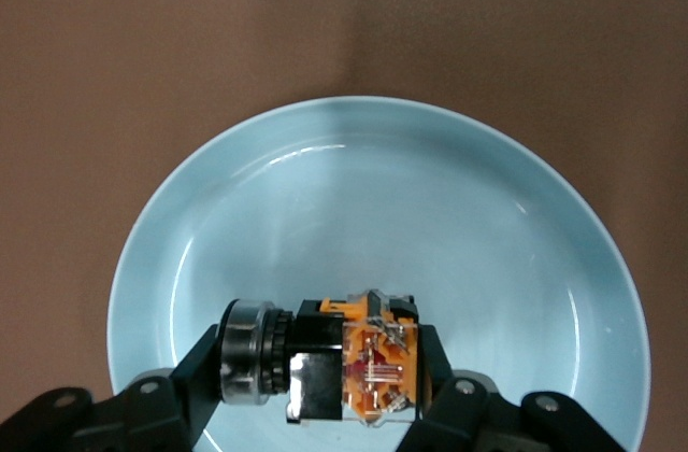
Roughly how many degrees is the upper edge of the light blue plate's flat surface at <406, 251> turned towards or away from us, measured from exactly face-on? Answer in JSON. {"direction": "towards", "degrees": 12}
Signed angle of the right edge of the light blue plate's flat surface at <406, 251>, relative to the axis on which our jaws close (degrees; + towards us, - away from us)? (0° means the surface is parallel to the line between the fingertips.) 8
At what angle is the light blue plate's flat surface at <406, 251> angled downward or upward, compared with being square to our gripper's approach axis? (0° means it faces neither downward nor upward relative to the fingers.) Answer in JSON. {"direction": "none", "degrees": 0}
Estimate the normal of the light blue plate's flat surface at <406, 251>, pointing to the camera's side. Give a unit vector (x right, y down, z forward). x=-0.14, y=0.15, z=-0.98
